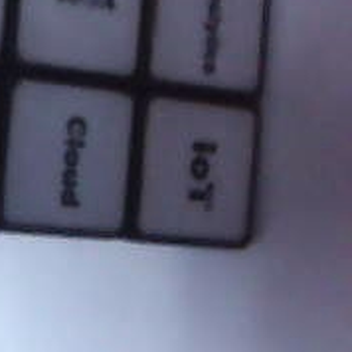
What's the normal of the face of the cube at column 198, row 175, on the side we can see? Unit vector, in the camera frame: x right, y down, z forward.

(0.68, 0.10, -0.72)

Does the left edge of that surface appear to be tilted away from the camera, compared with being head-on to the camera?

no

